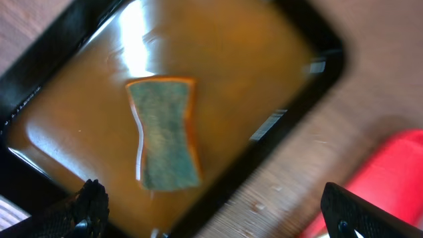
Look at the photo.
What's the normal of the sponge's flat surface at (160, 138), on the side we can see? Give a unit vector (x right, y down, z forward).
[0.10, 0.13, -0.99]

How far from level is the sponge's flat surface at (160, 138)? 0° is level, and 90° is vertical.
3°

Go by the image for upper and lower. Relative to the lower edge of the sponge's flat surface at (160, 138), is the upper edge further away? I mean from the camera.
no

